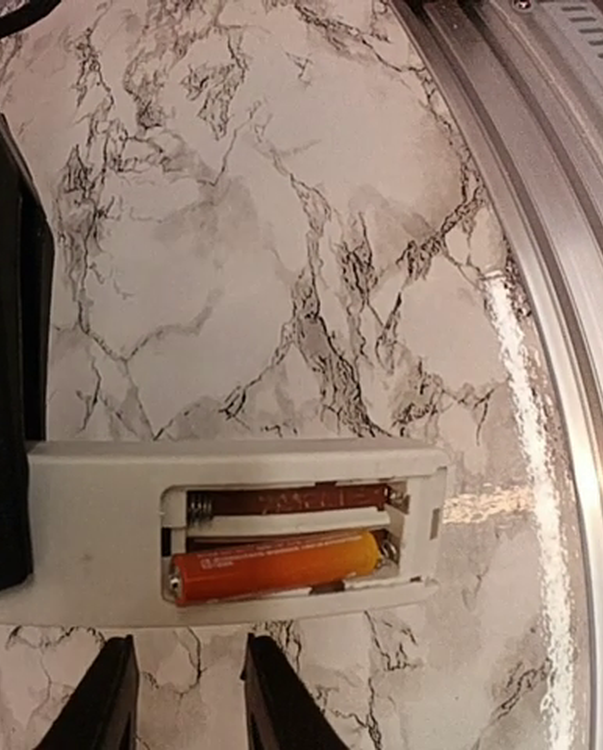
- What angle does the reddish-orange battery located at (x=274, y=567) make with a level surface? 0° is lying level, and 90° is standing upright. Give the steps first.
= Ends: right (x=379, y=547); left (x=169, y=582)
Axis, left to right (right, down, forward): (0.90, -0.04, 0.43)
Up: (-0.19, -0.29, -0.94)
Result: 34 degrees
